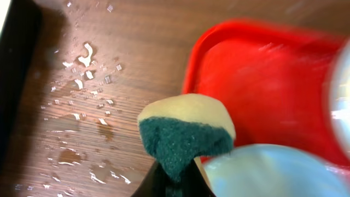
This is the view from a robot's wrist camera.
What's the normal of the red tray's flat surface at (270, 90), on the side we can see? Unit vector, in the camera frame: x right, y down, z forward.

(-0.02, -0.07, -1.00)

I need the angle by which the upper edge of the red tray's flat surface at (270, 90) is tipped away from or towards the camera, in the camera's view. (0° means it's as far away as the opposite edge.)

away from the camera by 7 degrees

